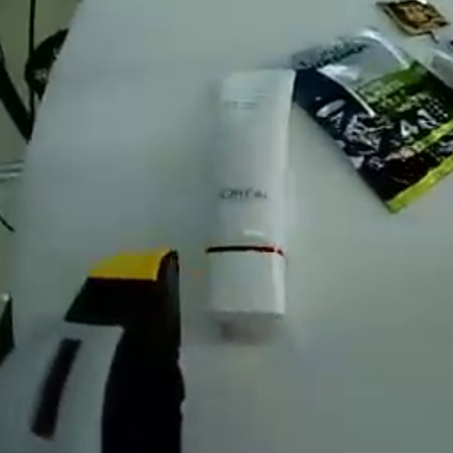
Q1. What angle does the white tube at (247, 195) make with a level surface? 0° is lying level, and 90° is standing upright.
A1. 8 degrees

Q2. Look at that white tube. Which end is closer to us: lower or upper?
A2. Lower

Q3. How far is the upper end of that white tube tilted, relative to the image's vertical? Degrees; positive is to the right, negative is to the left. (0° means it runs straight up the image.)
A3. 2

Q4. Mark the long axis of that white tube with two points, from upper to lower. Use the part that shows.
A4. (257, 64) and (250, 326)

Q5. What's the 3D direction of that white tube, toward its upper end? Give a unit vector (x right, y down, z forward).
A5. [0.07, -0.85, 0.53]

